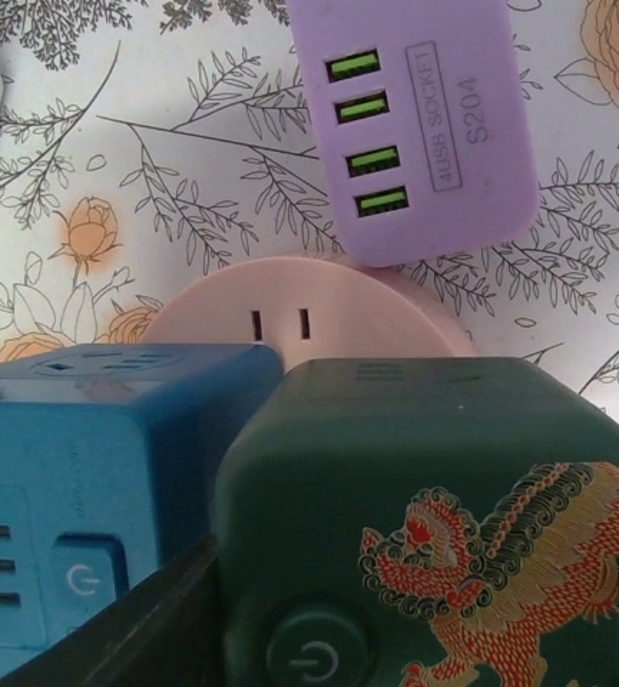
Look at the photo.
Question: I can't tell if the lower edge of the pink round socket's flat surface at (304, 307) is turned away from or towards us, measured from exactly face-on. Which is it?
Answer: Away.

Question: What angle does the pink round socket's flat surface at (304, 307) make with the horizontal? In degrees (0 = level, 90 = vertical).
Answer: 4°.

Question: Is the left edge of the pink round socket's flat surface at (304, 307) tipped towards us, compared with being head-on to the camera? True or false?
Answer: False.

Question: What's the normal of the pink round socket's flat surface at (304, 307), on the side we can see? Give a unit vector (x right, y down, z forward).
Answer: [-0.29, 0.21, -0.93]

